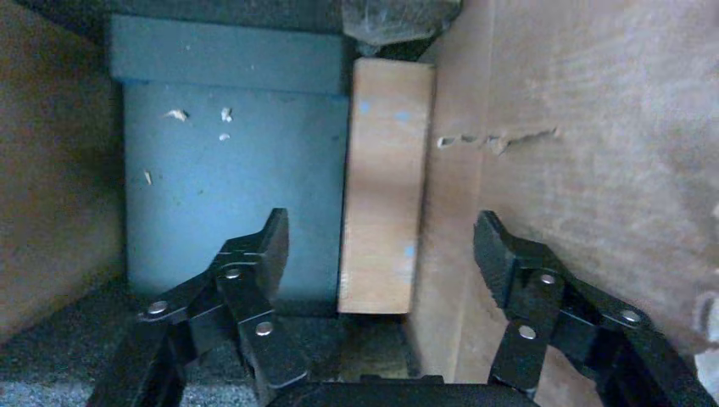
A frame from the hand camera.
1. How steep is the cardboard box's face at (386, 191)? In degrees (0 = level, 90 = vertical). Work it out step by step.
Normal (right, down, forward): [0.09, 0.19, -0.98]
Up: [0.12, 0.17, -0.98]
Result: 2 degrees
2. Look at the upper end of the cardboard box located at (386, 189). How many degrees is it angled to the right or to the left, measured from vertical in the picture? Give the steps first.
Ends: upper (395, 59); lower (377, 315)
Result: 4 degrees to the right
